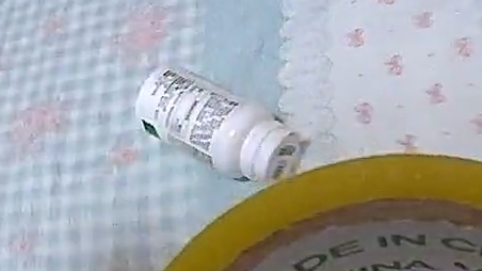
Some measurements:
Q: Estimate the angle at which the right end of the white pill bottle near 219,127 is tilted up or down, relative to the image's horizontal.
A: down by 28°
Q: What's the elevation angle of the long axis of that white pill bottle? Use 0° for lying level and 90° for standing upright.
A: 10°
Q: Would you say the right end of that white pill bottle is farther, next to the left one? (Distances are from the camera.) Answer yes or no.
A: no
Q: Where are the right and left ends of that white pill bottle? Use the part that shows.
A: 297,168 and 142,85
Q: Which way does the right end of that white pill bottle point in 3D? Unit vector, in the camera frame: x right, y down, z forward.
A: x=0.82, y=0.43, z=-0.38
